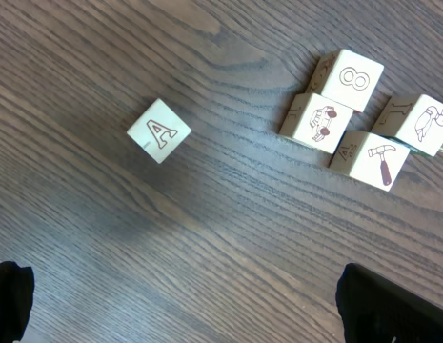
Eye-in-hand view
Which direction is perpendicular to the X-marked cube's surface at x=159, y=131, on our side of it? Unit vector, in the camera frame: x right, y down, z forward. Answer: x=0.16, y=0.18, z=-0.97
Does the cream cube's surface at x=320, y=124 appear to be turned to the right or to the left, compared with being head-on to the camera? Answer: right
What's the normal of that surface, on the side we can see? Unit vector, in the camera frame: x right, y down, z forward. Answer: x=0.14, y=0.17, z=-0.98
